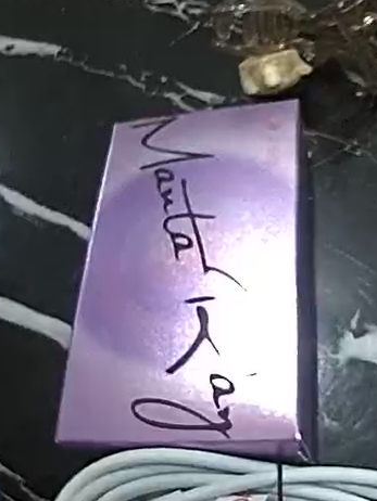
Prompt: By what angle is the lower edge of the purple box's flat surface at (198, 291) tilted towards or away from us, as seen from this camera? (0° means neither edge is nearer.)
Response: 31° towards

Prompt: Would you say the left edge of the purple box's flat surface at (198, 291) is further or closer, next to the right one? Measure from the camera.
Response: further

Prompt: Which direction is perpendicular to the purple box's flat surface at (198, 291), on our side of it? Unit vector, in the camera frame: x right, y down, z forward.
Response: [-0.27, -0.55, -0.79]

